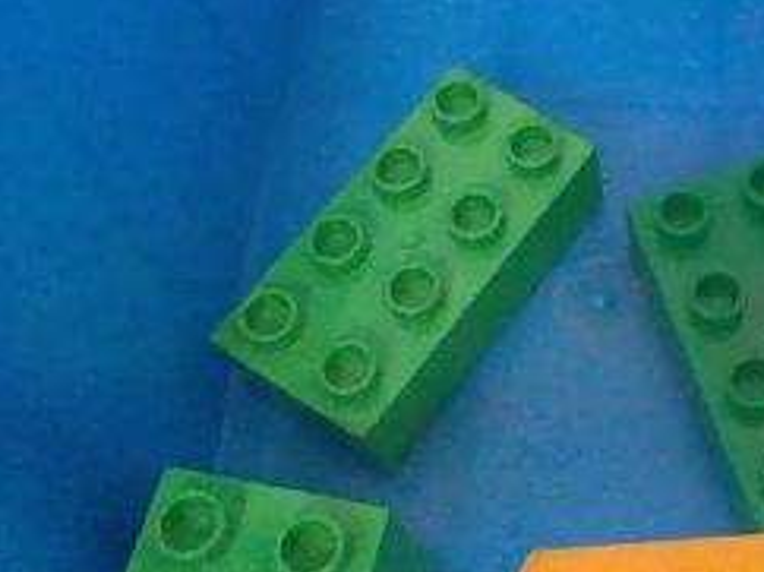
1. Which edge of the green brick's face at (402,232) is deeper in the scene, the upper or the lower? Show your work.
Normal (right, down, forward): (-0.16, -0.42, -0.89)
Result: Upper.
